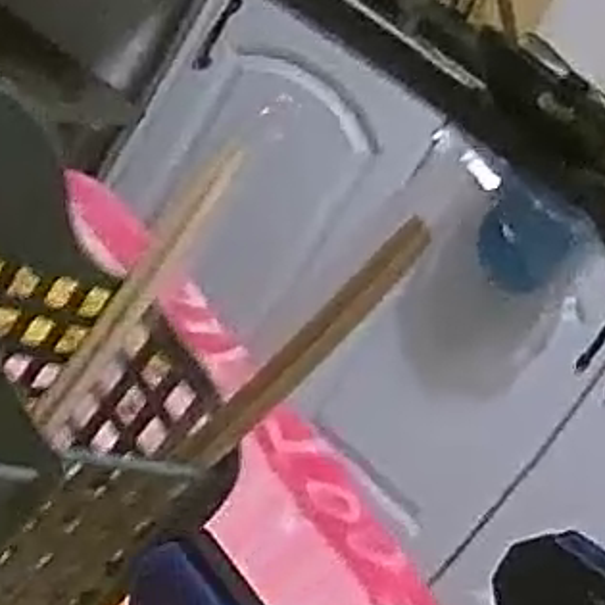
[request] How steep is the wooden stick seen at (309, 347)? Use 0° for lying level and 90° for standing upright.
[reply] 79°
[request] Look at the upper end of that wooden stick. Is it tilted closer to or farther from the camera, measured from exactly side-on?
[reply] closer to the camera
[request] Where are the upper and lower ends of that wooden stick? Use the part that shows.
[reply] (426, 224) and (187, 464)
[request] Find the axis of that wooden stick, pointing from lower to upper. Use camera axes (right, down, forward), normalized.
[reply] (0.71, -0.69, -0.14)
